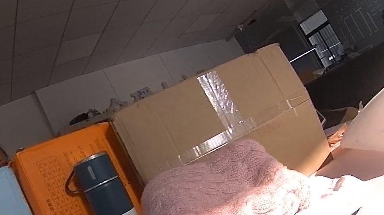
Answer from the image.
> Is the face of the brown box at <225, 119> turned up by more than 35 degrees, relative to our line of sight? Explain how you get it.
Normal (right, down, forward): x=0.23, y=-0.32, z=-0.92
Result: no
